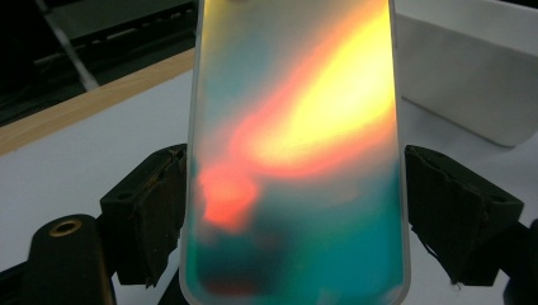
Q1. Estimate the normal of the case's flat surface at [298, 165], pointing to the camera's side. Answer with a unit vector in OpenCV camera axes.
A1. (0.00, -0.13, -0.99)

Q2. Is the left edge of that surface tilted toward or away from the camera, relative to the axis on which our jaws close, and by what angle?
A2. 0°.

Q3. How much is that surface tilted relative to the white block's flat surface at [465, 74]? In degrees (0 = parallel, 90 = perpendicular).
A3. 74°.

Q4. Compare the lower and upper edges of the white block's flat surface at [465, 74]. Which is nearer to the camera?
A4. The upper edge.

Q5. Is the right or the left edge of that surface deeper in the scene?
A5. The left edge.

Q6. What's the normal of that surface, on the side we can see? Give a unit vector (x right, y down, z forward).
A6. (-0.76, 0.55, -0.35)

